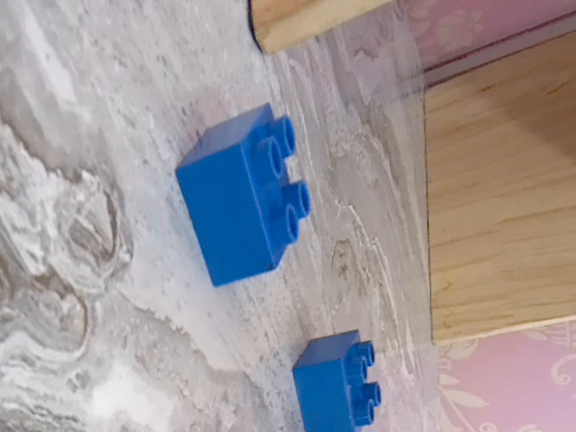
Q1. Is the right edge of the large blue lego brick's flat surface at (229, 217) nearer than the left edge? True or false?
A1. True

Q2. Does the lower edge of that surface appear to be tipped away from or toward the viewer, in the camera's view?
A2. Away

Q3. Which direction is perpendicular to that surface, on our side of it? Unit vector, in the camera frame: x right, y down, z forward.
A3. (-0.19, 0.31, -0.93)

